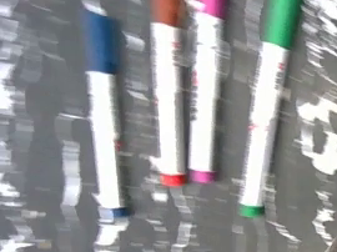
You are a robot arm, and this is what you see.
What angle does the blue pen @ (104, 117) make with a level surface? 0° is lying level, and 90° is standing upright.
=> 0°
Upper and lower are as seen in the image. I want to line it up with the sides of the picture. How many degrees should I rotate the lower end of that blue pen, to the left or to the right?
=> Turn it to the left by 4°
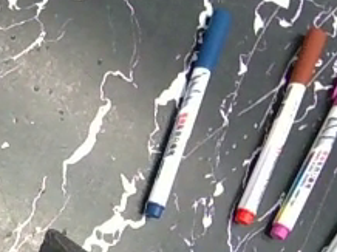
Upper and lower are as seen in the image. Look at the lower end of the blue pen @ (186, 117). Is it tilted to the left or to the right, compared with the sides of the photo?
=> To the left
